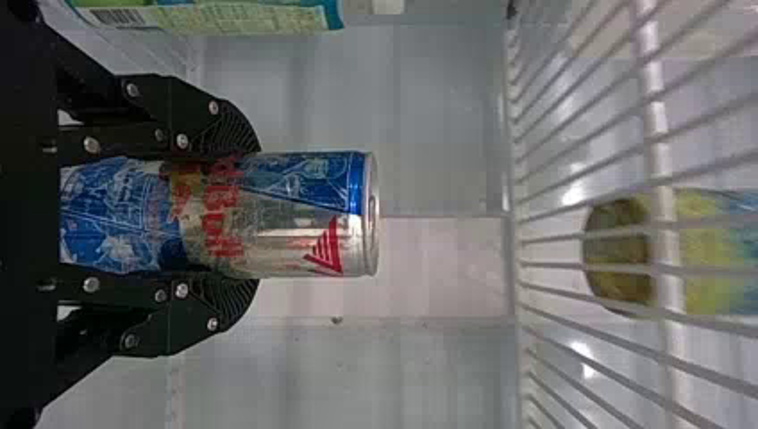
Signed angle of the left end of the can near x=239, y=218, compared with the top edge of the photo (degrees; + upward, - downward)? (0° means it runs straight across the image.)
0
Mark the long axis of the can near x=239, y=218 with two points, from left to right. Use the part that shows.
x=60, y=217 and x=378, y=218
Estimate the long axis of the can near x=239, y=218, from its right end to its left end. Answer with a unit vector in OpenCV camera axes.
x=-1.00, y=0.00, z=0.01
